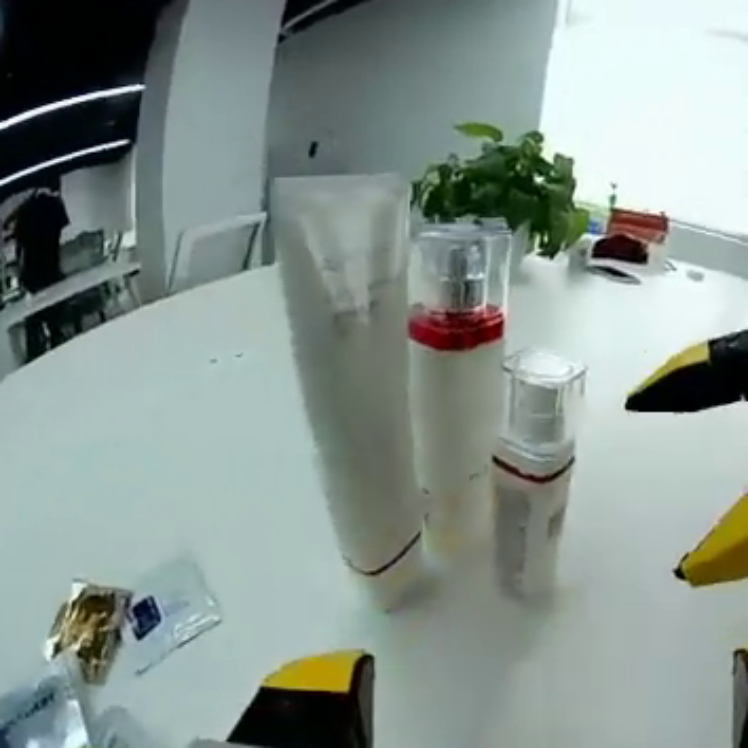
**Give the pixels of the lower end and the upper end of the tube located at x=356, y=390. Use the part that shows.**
x=395, y=607 and x=349, y=171

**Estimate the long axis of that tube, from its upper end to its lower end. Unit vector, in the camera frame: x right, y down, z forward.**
[0.09, 0.93, 0.37]

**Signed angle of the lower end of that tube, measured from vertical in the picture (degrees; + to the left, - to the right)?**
-6

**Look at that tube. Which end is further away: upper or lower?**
lower

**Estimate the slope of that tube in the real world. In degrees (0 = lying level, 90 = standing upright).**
88°

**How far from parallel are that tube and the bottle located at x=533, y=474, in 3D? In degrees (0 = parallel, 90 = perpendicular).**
4°

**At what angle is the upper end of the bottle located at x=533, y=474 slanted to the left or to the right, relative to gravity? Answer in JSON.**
{"direction": "none", "degrees": 0}

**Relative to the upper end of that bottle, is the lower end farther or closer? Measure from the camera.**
farther

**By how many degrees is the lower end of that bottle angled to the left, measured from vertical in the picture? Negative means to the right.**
8

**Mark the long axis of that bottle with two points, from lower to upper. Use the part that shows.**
x=517, y=597 and x=550, y=352

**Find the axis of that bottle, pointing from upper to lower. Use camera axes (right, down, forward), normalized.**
[0.03, 0.94, 0.34]

